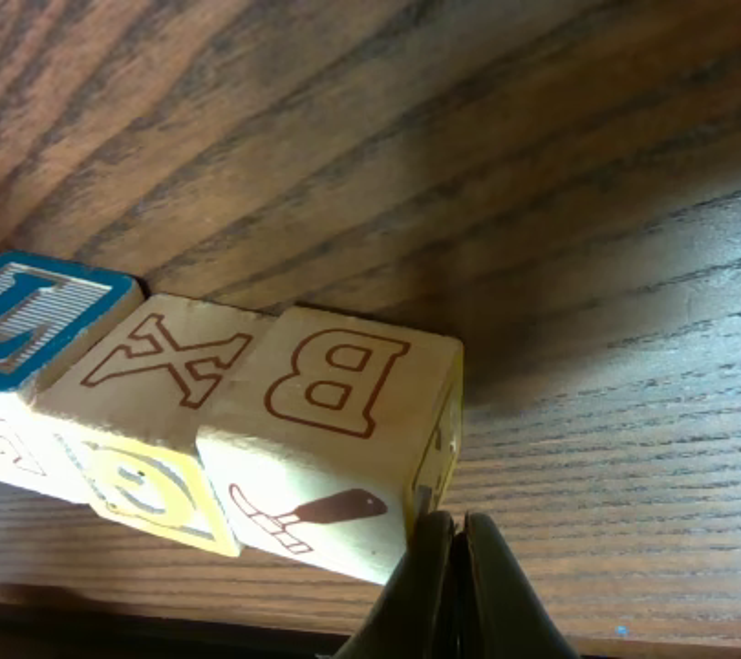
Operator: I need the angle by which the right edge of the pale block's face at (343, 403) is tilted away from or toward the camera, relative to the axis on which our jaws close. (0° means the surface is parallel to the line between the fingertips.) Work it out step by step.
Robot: Normal (right, down, forward): (-0.06, -0.73, -0.68)
Line between the fingertips: (0.99, 0.01, -0.15)
Result: 2 deg away
